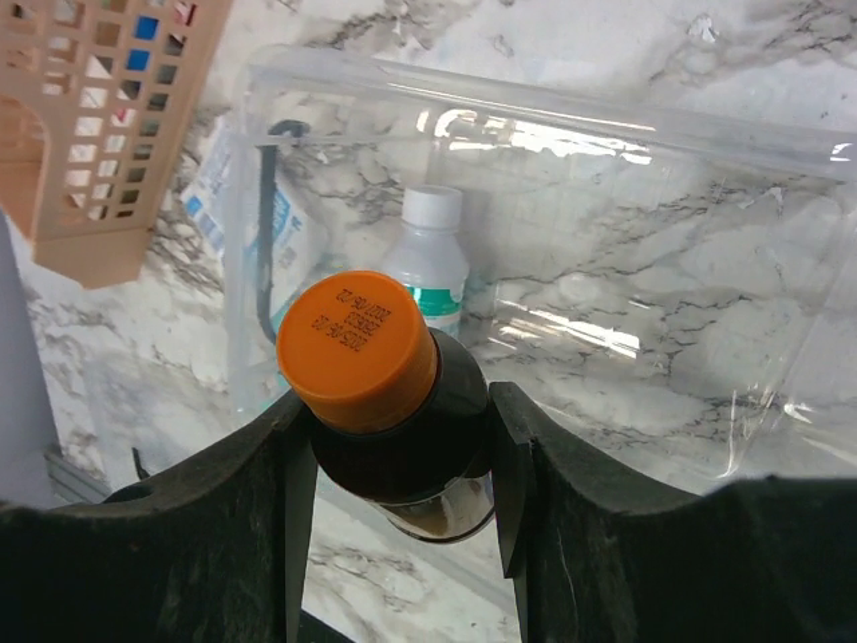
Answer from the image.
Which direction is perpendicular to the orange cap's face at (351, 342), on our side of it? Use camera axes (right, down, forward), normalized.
(-0.15, -0.53, -0.83)

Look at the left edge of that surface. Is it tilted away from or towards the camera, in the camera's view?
away

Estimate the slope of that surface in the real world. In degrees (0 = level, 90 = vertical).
53°

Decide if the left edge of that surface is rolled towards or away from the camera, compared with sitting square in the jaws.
away

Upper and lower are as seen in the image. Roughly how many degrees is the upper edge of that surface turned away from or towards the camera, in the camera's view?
away by 31°

